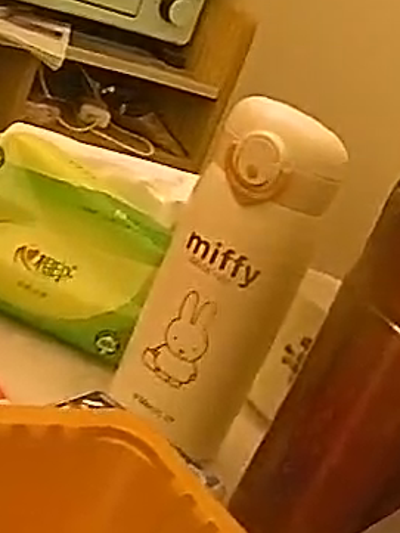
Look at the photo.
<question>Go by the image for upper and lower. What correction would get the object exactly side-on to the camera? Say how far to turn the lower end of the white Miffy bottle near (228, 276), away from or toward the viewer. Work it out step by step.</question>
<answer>Ends: lower (160, 445); upper (290, 106)
Axis, upper to lower (right, down, forward): (-0.35, 0.89, 0.29)
Result: turn it toward the viewer by 17°</answer>
